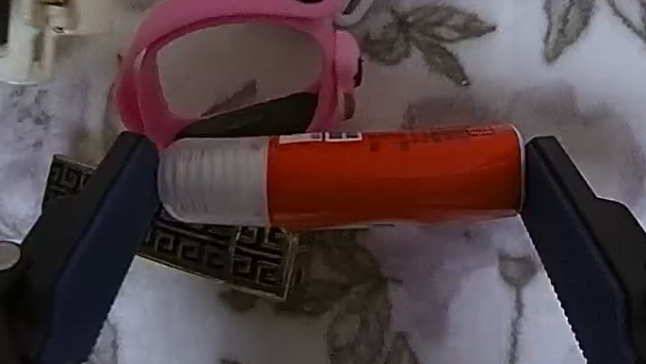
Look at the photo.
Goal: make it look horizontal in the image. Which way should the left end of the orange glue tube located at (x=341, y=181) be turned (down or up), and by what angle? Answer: Turn it 1 degree up
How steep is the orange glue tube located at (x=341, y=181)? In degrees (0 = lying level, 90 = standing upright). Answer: 8 degrees
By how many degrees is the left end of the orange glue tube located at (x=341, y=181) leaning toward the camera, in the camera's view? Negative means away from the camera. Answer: -8
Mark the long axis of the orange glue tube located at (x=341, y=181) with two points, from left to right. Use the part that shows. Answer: (x=159, y=177) and (x=523, y=172)
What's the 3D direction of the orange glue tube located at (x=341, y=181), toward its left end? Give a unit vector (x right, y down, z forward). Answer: (-0.99, 0.01, 0.16)
